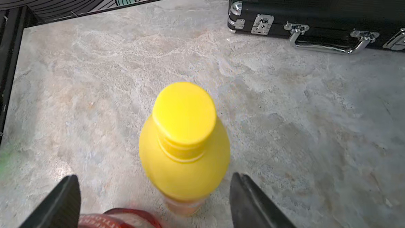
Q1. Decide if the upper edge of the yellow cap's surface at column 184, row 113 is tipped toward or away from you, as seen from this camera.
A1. Away from me

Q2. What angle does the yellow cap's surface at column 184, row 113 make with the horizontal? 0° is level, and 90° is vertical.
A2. 4°

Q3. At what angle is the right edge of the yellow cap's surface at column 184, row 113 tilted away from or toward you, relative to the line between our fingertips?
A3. Toward me by 2°

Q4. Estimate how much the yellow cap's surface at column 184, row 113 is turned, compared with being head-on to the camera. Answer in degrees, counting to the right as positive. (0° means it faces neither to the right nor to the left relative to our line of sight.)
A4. 6

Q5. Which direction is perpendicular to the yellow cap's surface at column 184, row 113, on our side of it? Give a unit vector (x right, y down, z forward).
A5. (0.16, -0.35, -0.92)

